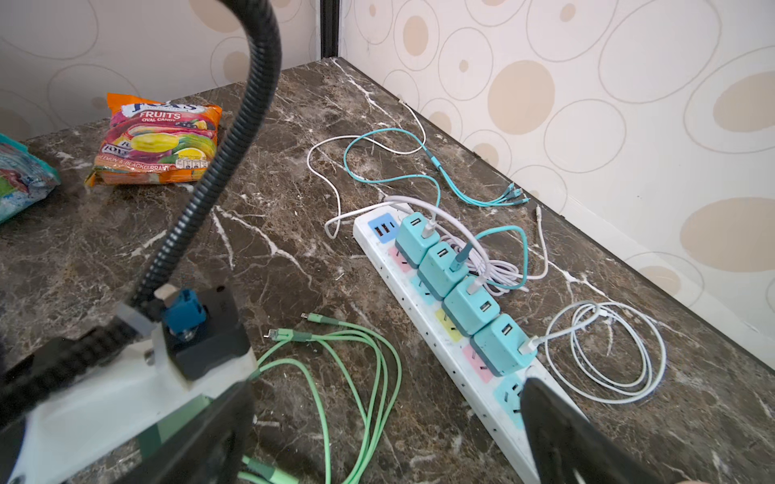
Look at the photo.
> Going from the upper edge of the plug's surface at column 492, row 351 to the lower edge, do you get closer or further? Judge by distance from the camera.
Further.
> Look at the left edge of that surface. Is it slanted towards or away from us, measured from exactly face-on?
Away from us.
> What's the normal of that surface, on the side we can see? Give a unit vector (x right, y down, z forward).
x=-0.77, y=0.38, z=-0.52
